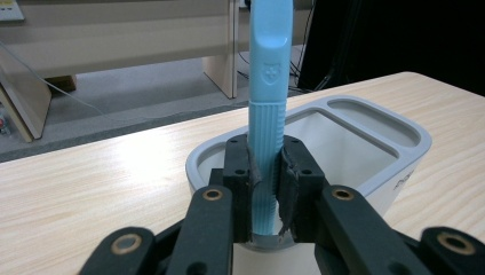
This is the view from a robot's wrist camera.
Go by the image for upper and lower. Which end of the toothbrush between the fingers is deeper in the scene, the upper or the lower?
lower
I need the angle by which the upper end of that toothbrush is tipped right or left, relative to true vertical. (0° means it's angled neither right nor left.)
4° left
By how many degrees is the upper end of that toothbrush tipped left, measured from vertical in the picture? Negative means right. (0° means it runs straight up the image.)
-2
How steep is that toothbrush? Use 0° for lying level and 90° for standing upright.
76°
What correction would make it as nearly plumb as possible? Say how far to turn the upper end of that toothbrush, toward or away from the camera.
turn it 13° toward the camera
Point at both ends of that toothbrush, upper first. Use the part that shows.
(270, 0) and (264, 234)
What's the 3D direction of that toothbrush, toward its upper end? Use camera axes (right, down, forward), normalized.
x=-0.01, y=-0.93, z=-0.37
